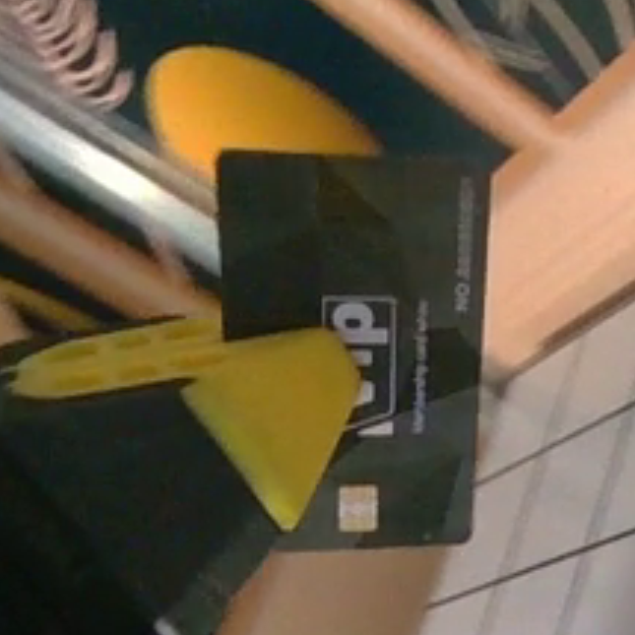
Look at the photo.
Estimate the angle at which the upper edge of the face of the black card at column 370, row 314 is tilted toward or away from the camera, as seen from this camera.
13 deg toward the camera.

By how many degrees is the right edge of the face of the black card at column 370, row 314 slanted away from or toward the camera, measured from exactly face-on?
8 deg away from the camera.

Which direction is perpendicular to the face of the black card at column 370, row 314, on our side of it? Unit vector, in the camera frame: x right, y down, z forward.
x=0.10, y=0.22, z=-0.97

